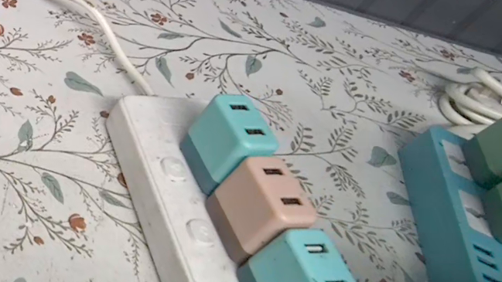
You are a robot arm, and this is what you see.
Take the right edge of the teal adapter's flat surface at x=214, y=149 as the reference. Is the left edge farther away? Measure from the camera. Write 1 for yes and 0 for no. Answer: 1
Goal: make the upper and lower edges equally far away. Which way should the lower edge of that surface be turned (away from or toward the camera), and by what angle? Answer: turn it away from the camera by 1 degree
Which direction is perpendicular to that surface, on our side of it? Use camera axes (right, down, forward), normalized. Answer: x=-0.71, y=-0.02, z=-0.70
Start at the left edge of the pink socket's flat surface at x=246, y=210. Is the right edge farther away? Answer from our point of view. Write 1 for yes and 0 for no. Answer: 0
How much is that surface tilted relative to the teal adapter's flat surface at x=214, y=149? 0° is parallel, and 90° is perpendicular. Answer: 1 degree
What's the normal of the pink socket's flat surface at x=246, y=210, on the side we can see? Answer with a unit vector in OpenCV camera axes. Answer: x=-0.70, y=-0.03, z=-0.71
